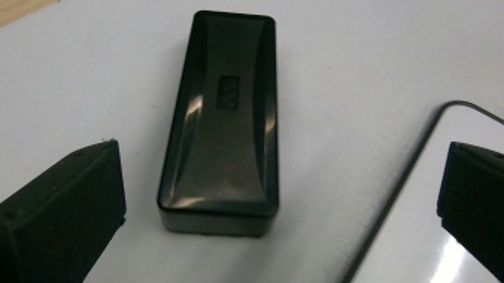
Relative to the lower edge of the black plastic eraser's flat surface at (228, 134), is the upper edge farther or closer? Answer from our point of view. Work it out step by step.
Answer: Normal (right, down, forward): (0.09, -0.49, -0.87)
Result: Farther.
